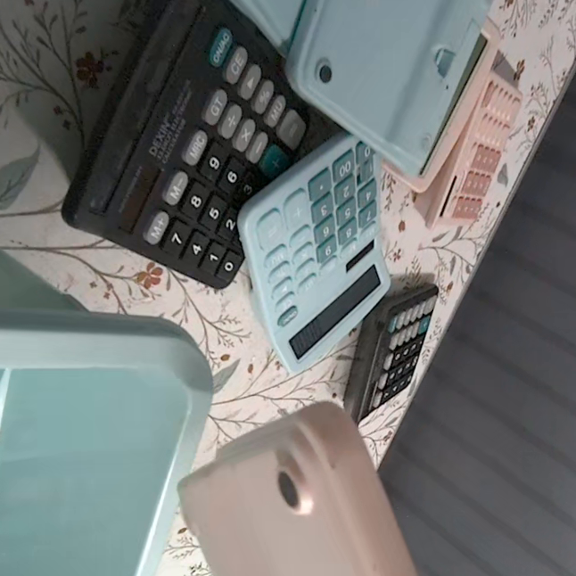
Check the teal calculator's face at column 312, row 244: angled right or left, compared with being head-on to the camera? right
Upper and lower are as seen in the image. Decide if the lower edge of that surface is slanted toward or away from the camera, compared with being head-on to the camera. away
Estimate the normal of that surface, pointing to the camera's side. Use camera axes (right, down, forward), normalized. x=0.68, y=0.50, z=-0.54
